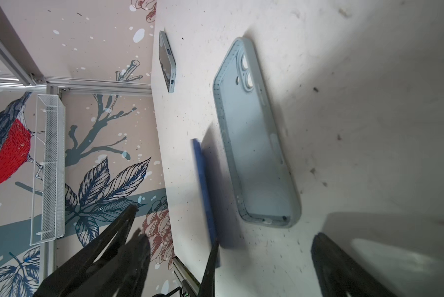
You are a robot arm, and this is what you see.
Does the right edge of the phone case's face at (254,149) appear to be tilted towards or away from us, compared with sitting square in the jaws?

Towards us

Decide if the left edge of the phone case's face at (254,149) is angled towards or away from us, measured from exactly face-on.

Away from us

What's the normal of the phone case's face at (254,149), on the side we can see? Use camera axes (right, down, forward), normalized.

x=-0.88, y=0.10, z=-0.46

